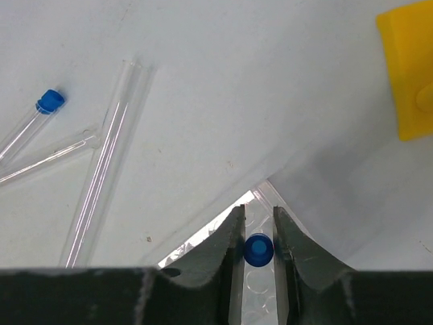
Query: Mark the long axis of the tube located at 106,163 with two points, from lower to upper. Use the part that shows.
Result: 71,268 and 140,65
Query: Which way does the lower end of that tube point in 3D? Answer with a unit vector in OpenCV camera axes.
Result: [-0.37, 0.92, 0.16]
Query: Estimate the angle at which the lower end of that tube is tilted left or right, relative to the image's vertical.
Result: 19 deg left
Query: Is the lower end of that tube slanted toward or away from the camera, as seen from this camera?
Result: Away
